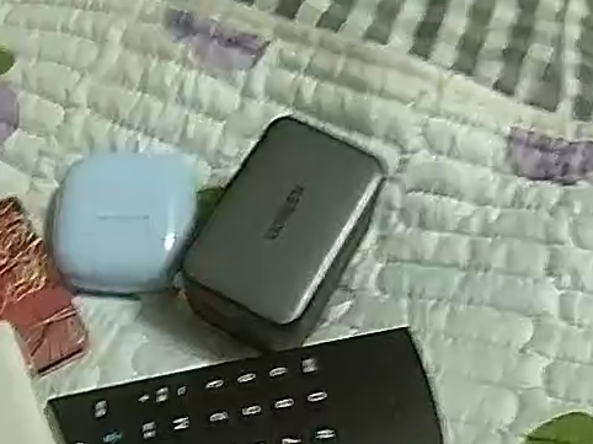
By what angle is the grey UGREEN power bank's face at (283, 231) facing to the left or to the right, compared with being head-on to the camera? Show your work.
Normal (right, down, forward): x=0.02, y=-0.43, z=-0.90
Result: 0 degrees
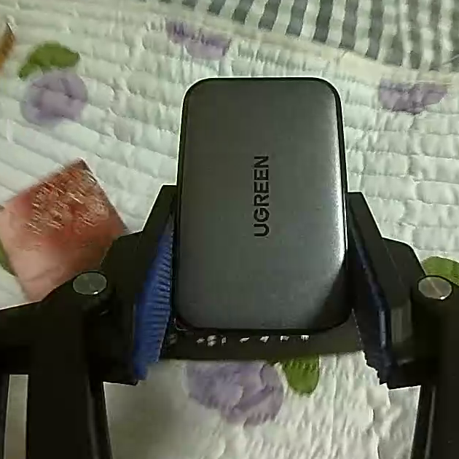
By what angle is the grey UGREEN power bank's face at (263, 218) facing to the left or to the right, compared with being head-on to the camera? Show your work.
Normal (right, down, forward): x=-0.14, y=-0.26, z=-0.96
Result: to the left by 4 degrees
